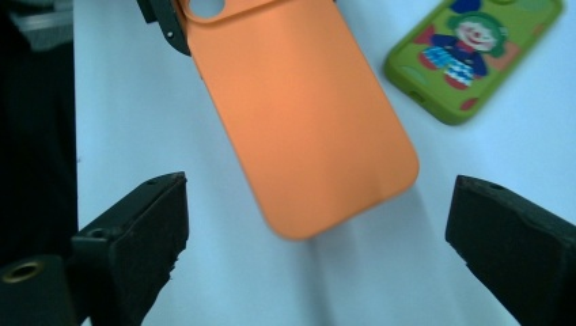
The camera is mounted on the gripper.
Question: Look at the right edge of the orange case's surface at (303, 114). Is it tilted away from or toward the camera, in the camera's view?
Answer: Away

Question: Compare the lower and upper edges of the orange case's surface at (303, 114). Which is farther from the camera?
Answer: Upper

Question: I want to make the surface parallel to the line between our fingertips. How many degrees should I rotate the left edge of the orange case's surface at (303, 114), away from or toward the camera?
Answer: Turn it 6° away from the camera

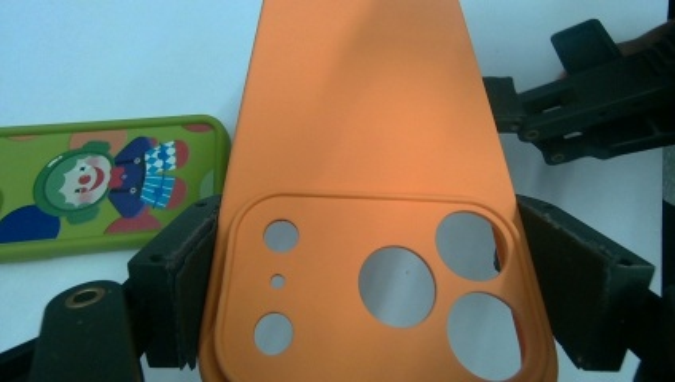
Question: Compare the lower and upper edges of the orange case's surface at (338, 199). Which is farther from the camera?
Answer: Upper

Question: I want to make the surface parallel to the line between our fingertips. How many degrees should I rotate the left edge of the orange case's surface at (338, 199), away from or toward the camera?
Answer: Turn it 1° away from the camera

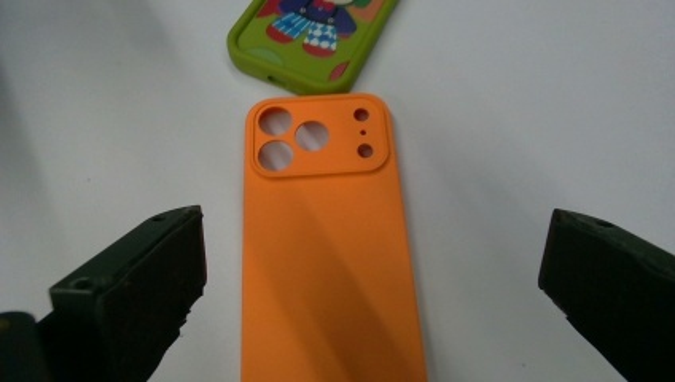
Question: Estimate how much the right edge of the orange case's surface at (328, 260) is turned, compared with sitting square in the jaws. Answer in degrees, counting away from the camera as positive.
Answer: -2

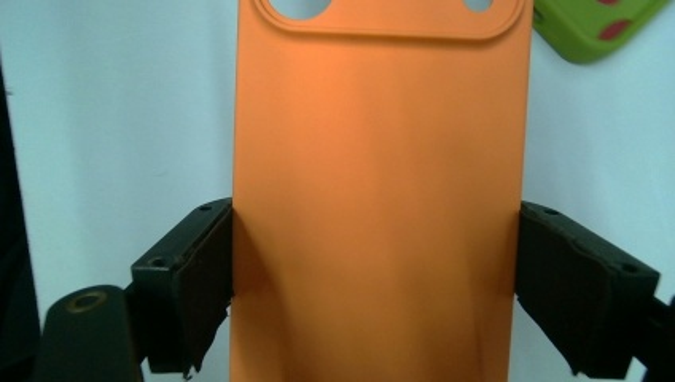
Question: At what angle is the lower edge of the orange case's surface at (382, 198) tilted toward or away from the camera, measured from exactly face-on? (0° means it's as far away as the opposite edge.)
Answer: 4° away

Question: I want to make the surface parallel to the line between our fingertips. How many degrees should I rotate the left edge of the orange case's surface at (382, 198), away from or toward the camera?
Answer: 0°

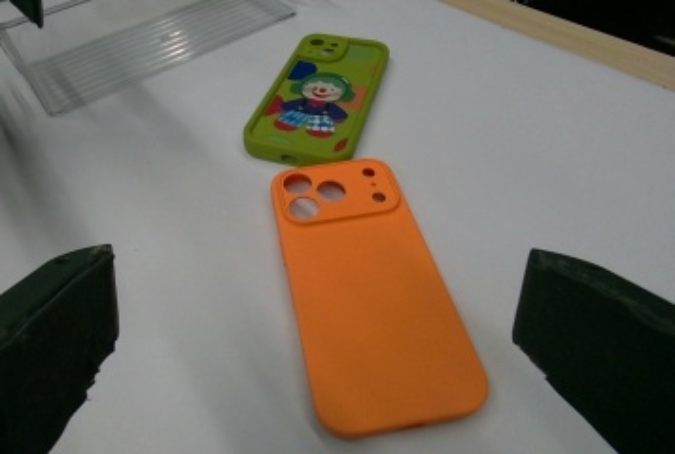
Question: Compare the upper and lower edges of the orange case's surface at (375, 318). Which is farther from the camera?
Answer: Upper

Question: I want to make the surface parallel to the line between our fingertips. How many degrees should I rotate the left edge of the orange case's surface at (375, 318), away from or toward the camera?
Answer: Turn it 4° toward the camera

